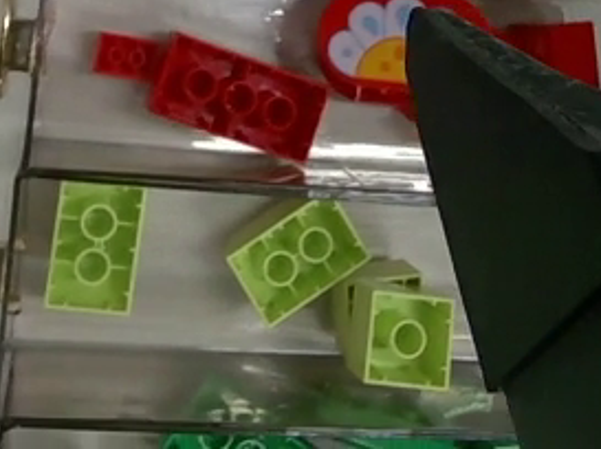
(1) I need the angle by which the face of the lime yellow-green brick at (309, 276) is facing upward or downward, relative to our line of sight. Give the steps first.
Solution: Normal (right, down, forward): x=0.22, y=0.19, z=-0.96
Result: Down by 14°
